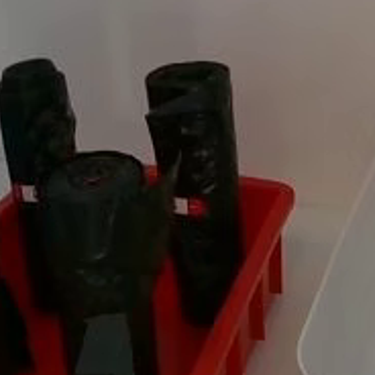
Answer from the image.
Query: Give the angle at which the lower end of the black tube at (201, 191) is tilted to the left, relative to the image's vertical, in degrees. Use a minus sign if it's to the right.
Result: -4
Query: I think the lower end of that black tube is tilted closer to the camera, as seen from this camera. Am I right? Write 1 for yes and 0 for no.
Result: 0
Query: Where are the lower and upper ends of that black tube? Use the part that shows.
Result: (211, 324) and (191, 62)
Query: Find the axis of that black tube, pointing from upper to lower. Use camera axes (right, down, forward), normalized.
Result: x=0.08, y=0.87, z=0.48
